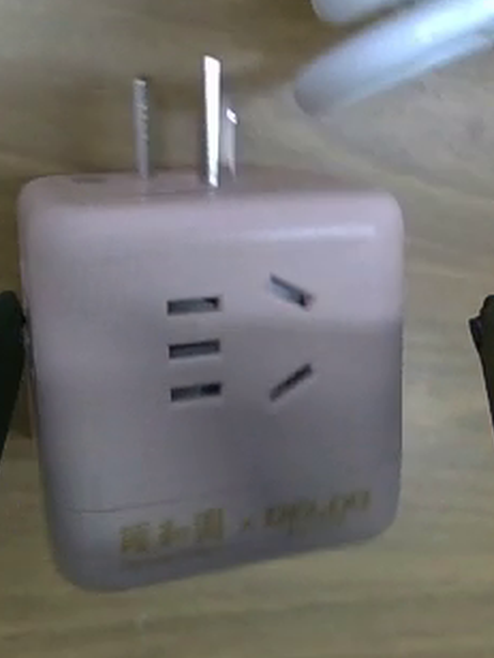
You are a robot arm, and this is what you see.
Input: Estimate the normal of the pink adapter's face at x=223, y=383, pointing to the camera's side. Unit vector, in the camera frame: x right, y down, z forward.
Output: [0.22, 0.26, -0.94]
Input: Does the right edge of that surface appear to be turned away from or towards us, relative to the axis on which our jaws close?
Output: away from us
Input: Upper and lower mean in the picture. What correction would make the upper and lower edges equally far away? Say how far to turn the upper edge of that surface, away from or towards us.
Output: turn it away from us by 19 degrees
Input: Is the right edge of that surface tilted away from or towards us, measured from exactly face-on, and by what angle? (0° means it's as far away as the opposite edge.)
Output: away from us by 12 degrees
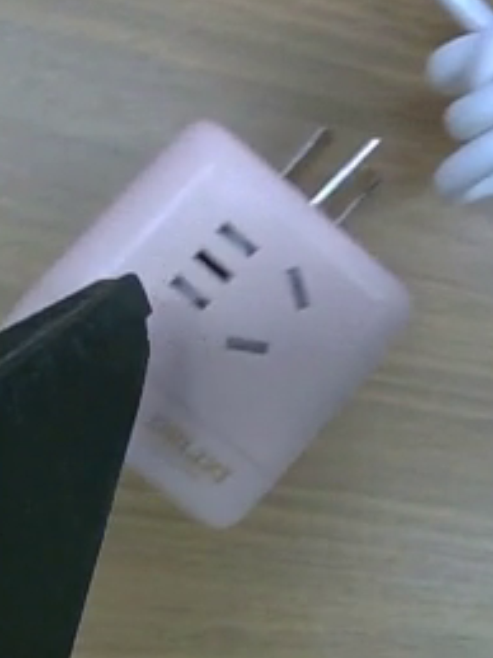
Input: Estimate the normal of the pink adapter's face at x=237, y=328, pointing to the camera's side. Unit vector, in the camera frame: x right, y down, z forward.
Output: [0.06, 0.09, -0.99]
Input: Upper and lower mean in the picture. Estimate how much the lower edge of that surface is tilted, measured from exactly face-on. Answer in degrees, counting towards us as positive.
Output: -5
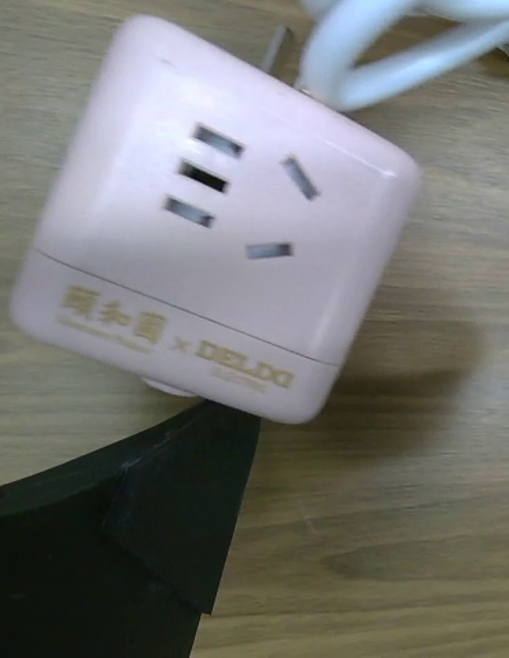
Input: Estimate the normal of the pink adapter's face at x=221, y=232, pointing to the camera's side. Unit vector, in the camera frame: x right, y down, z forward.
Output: [-0.08, 0.22, -0.97]
